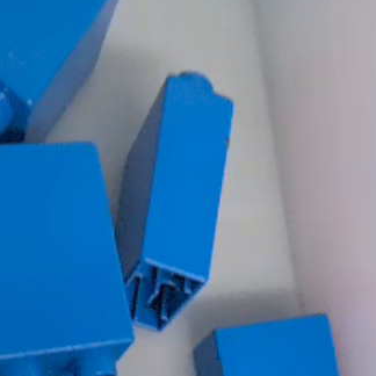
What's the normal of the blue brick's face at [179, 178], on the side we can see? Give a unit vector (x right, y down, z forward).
[0.37, -0.41, -0.84]
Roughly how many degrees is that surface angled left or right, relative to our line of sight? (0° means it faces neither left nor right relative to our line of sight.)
Right by 23 degrees.
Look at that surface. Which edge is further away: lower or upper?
The upper edge.
